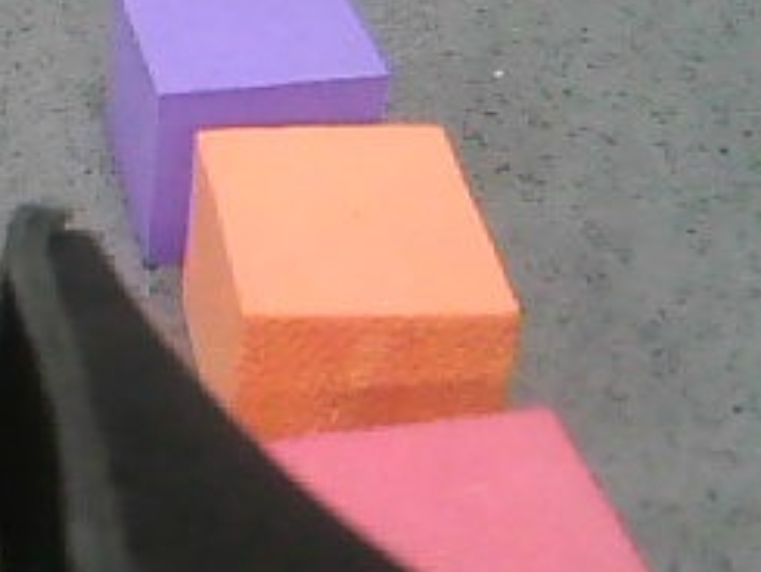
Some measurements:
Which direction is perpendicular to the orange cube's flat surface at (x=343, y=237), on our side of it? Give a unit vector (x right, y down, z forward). (0.12, -0.72, -0.68)
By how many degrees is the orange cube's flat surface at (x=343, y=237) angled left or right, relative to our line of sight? Right by 9 degrees.
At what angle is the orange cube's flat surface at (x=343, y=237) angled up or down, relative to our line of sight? Up by 48 degrees.
